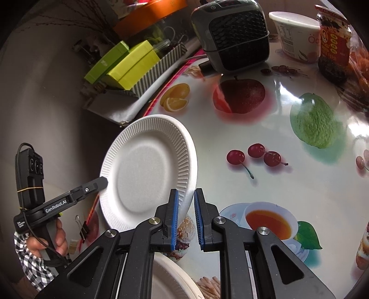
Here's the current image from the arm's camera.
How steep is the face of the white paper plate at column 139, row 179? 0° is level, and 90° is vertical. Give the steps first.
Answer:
Normal (right, down, forward): (-0.48, -0.37, -0.80)
Up: (-0.46, -0.44, -0.77)
Result: 5°.
